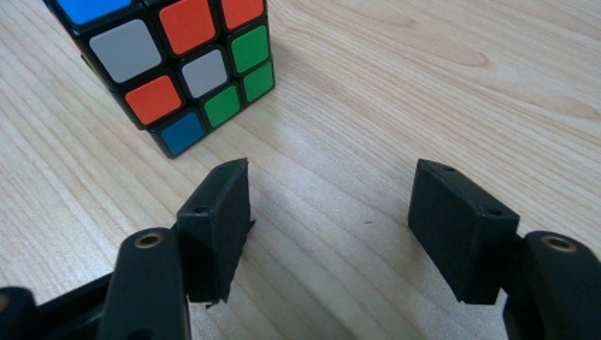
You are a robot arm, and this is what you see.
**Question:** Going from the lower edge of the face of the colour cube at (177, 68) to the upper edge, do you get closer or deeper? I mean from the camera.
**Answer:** closer

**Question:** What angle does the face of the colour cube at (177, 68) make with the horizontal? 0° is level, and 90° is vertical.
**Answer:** 84°

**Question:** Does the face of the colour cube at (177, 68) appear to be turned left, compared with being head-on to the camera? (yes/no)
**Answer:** no

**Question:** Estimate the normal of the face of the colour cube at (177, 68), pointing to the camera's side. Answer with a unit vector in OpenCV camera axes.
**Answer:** [0.71, 0.55, -0.44]

